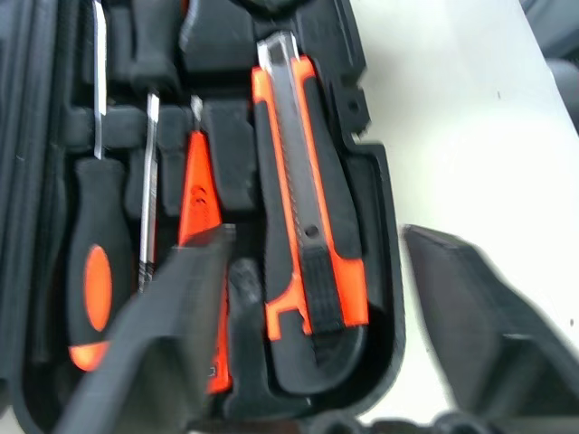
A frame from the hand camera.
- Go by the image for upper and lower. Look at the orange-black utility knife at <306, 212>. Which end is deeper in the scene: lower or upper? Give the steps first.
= Ends: upper <281, 32>; lower <330, 391>
Axis, lower to upper (right, down, forward): x=-0.11, y=-0.94, z=0.31
Result: upper
